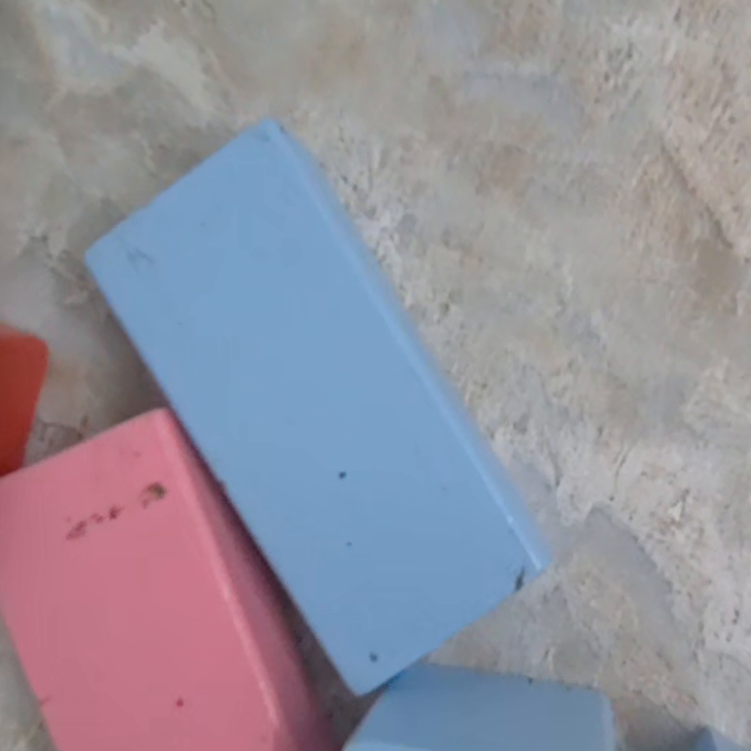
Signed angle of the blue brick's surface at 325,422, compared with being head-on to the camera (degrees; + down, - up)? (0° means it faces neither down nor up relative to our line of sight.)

4

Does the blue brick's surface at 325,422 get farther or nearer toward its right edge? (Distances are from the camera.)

nearer

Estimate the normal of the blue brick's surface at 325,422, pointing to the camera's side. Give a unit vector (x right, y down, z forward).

(-0.22, 0.02, -0.98)

